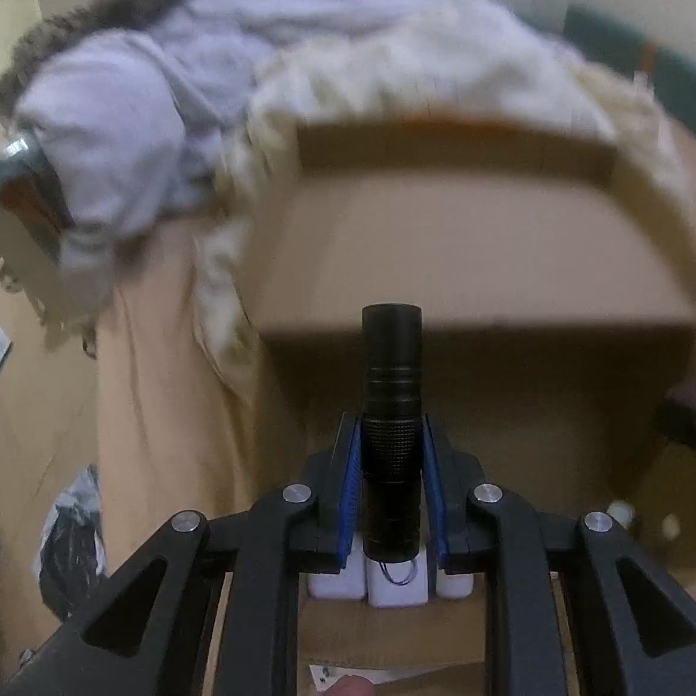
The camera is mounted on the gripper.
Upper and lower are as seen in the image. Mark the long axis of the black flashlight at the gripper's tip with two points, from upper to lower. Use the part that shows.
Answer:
(396, 303) and (388, 562)
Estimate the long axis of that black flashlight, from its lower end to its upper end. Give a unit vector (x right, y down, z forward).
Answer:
x=0.04, y=-1.00, z=0.04
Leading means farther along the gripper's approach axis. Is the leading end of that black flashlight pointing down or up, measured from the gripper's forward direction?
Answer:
Up
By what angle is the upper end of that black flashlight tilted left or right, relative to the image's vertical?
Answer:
2° right
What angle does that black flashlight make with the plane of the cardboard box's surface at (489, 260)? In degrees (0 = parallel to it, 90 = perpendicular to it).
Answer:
34°
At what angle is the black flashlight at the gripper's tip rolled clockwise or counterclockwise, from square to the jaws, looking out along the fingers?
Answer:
1° clockwise
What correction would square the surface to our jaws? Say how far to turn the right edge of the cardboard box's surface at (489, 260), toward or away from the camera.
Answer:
Turn it 1° away from the camera
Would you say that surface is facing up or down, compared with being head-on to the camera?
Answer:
Up
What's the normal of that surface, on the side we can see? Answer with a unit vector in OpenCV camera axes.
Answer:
x=-0.09, y=-0.59, z=-0.80
